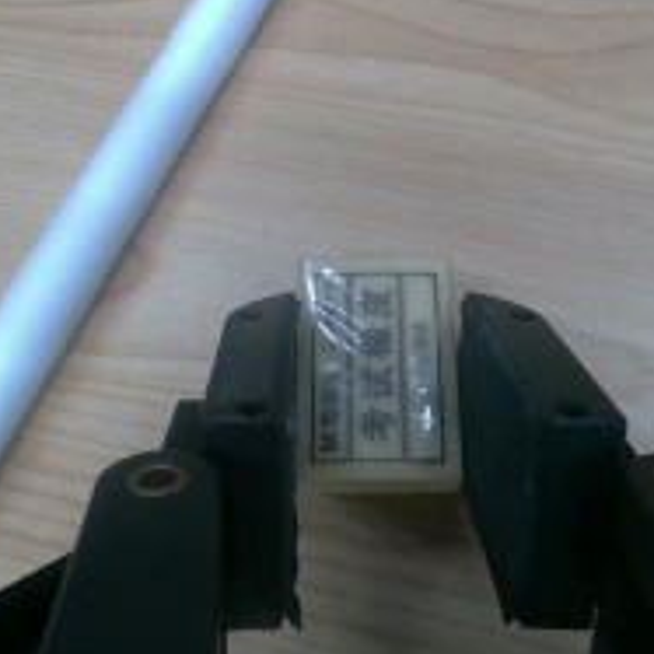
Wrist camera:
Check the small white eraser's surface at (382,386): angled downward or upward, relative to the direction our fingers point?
up
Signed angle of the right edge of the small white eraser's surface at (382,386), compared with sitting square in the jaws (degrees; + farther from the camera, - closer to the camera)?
-3
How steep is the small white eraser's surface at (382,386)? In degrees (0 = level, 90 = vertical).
8°
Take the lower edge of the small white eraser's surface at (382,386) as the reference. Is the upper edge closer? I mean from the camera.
no
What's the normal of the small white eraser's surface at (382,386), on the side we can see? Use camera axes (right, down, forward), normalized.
x=-0.01, y=-0.27, z=-0.96
